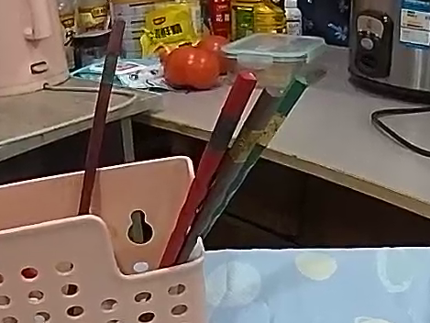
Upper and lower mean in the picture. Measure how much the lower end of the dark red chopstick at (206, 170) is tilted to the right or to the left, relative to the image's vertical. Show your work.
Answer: Ends: lower (164, 269); upper (250, 72)
Result: To the left by 24 deg.
